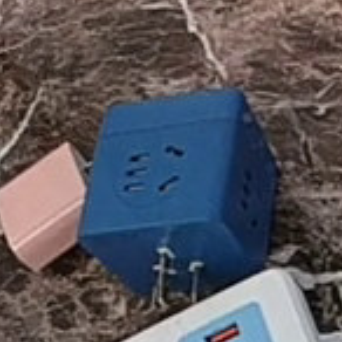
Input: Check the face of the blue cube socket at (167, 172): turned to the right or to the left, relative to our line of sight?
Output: left
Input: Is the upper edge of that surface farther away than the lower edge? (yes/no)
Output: yes
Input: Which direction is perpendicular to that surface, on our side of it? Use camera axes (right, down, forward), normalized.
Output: x=-0.37, y=-0.53, z=-0.76
